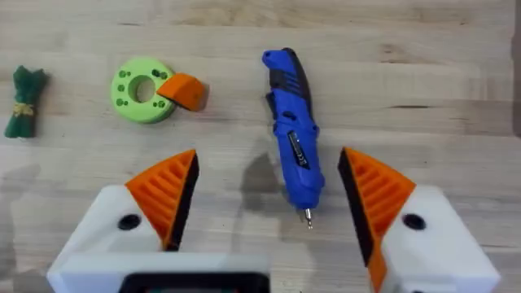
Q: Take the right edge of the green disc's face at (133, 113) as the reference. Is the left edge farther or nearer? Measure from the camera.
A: Farther.
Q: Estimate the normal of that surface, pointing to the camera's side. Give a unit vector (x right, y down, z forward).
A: [-0.09, -0.06, -0.99]
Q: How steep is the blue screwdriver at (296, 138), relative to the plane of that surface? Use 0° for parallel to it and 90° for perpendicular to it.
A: 3 deg.
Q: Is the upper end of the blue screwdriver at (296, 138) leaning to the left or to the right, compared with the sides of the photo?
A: Left.
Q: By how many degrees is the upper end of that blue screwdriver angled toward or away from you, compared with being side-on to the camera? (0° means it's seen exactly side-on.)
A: 8 deg away.
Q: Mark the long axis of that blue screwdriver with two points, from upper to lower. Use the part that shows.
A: (283, 47) and (309, 229)
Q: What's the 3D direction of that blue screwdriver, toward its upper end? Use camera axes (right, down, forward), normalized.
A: [-0.13, -0.98, 0.12]
